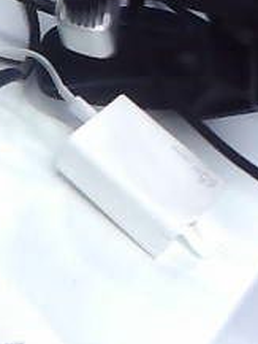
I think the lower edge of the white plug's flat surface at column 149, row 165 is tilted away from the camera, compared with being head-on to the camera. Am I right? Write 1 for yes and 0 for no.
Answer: 0
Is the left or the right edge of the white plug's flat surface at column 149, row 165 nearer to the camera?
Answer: Left
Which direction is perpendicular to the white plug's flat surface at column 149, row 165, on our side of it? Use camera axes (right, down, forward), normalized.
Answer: x=0.27, y=-0.40, z=-0.88
